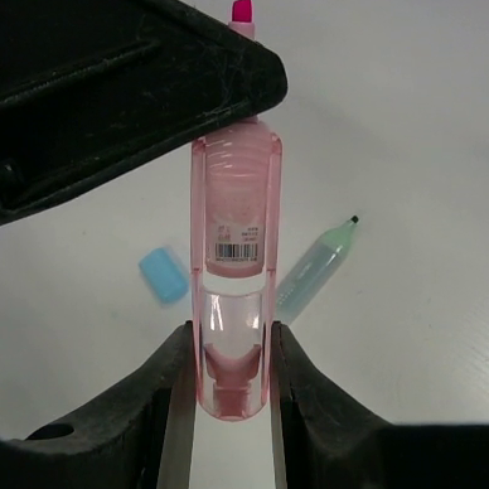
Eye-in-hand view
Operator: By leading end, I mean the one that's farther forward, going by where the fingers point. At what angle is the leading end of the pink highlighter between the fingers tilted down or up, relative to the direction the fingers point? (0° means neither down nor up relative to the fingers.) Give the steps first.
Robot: Ends: upper (239, 117); lower (229, 420)
Axis, lower to upper (right, down, forward): (0.04, -0.99, -0.12)
Fingers: (0.00, -0.73, 0.68)
Result: Up by 50 deg.
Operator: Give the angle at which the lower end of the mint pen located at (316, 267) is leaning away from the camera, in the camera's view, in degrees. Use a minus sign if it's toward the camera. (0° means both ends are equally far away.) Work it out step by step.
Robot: Ends: lower (275, 316); upper (357, 217)
Axis, upper to lower (right, down, forward): (-0.64, 0.76, -0.07)
Result: -7
